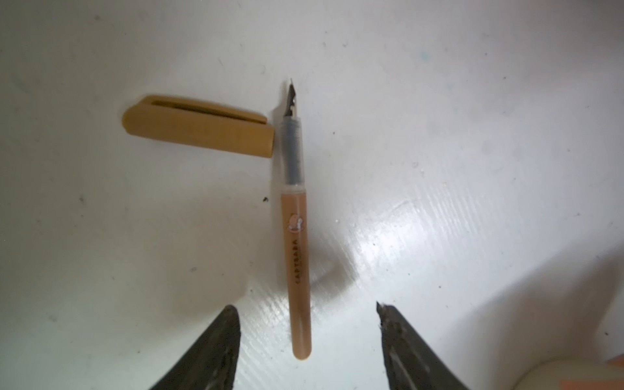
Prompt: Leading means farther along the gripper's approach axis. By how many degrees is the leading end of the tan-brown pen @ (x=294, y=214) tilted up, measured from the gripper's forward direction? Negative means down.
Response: 71

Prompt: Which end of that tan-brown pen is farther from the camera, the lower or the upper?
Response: lower

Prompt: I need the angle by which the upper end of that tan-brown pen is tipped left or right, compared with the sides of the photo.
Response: 3° left

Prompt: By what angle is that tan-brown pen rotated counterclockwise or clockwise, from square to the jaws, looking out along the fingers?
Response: 3° counterclockwise

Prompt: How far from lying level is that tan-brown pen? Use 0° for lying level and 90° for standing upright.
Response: 1°

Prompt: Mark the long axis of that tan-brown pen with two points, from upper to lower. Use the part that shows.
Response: (x=287, y=82) and (x=302, y=359)

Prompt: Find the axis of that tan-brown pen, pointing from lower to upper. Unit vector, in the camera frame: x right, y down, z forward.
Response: x=-0.04, y=-0.99, z=-0.14

